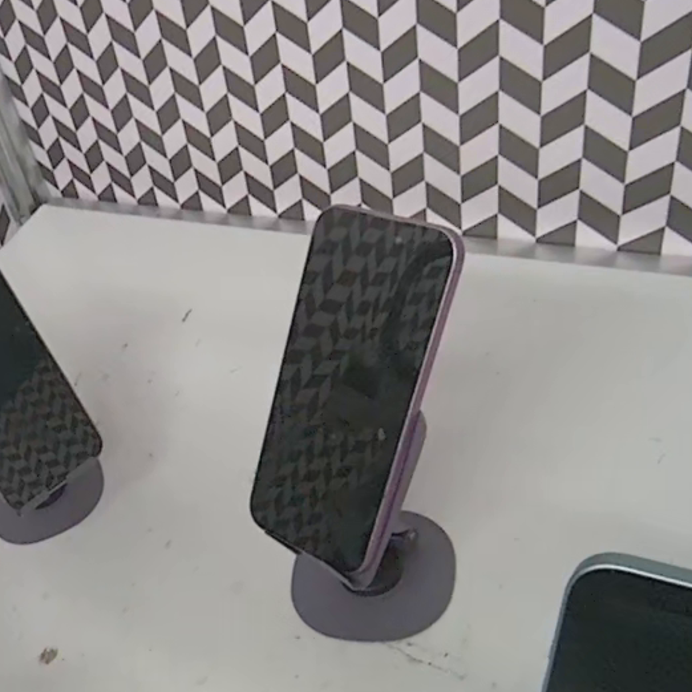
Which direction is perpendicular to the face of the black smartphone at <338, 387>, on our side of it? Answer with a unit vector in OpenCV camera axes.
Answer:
x=-0.59, y=0.06, z=-0.81
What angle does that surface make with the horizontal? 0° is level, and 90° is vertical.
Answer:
57°
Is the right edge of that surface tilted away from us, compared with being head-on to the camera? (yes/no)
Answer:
no
